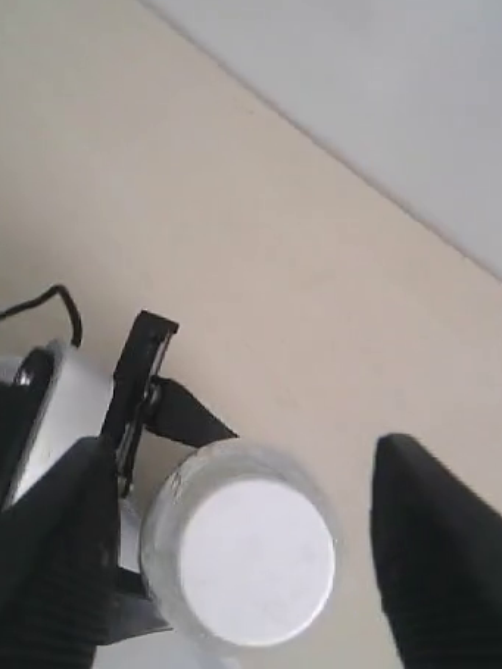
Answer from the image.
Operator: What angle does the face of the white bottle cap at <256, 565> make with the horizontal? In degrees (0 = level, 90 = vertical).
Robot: 4 deg.
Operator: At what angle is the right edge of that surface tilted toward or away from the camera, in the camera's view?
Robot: Toward the camera by 2 deg.
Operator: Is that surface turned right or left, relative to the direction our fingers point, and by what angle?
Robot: Left by 6 deg.
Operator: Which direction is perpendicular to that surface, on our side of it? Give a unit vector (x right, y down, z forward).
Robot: [-0.04, -0.34, -0.94]
